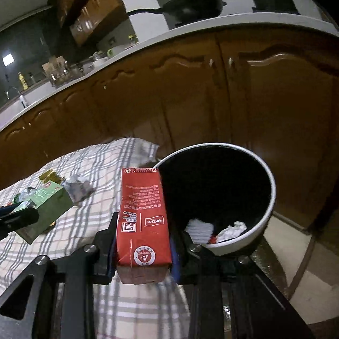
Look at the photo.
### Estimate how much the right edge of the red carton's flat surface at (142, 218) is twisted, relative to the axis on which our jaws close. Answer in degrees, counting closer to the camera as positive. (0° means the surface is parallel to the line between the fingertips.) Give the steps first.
Normal (right, down, forward): x=0.12, y=-0.77, z=-0.62
Line between the fingertips: x=0.98, y=0.01, z=0.18
Result: -1

